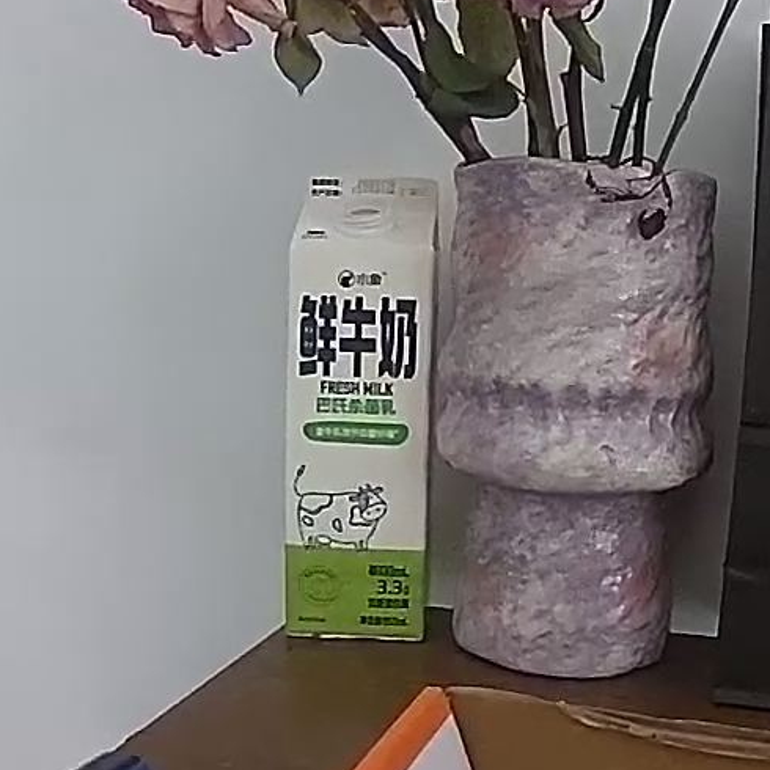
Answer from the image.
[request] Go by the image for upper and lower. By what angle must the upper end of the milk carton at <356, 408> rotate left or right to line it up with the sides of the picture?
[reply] turn it 1 deg left
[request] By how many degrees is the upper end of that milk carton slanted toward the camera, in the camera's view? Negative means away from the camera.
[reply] 7
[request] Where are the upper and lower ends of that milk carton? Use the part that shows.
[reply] <362, 177> and <354, 638>
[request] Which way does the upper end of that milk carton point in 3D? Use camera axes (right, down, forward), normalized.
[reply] [0.02, -1.00, -0.09]
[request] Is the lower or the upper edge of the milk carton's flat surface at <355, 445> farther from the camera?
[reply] the lower edge
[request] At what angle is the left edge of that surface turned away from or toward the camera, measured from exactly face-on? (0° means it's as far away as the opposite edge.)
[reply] 8 deg away from the camera
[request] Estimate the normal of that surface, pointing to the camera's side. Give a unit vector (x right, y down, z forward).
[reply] [-0.11, 0.09, -0.99]
